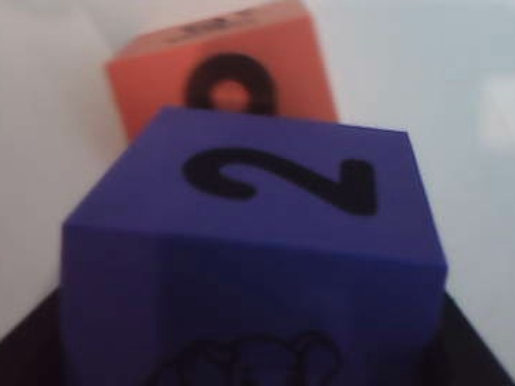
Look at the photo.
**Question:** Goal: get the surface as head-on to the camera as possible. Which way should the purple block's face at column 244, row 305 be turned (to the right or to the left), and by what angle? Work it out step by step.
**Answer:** Normal (right, down, forward): x=-0.08, y=0.40, z=-0.91
Result: Turn it 6 degrees right.

